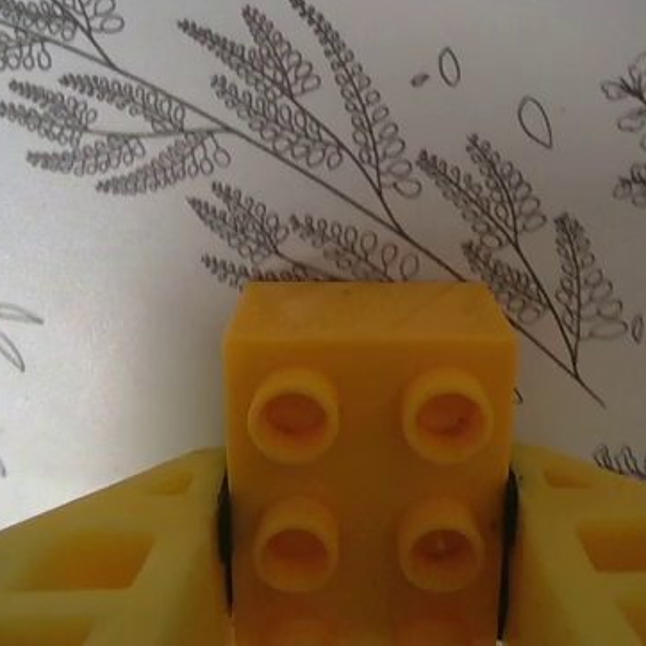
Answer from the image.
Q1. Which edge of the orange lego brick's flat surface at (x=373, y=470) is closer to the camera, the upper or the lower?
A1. Upper.

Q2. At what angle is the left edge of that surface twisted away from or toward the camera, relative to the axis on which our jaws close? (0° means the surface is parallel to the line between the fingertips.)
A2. 0°.

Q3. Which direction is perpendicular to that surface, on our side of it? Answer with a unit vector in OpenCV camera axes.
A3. (-0.04, 0.34, -0.94)

